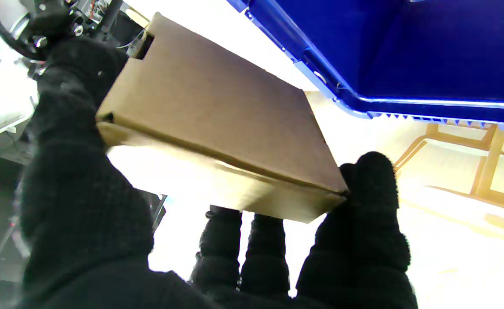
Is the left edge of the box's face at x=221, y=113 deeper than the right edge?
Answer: No
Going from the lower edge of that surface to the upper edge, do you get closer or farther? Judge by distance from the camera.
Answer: Farther
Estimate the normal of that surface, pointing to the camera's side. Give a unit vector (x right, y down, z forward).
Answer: x=0.43, y=-0.63, z=-0.64
